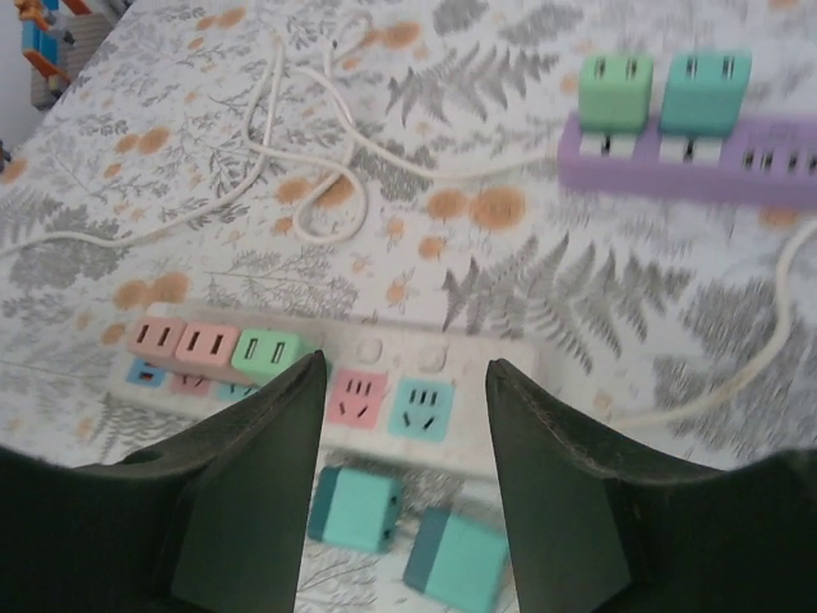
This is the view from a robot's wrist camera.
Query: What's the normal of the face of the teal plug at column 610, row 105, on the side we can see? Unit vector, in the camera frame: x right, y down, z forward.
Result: x=-0.33, y=0.87, z=-0.37
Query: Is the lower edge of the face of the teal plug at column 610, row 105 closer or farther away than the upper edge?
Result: Farther away.
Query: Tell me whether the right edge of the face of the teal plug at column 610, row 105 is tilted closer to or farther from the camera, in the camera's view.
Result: Closer.
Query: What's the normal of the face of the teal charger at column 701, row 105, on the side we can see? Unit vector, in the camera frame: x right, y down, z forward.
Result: x=-0.34, y=0.86, z=-0.38
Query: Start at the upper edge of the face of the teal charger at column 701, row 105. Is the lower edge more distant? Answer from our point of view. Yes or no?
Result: Yes.
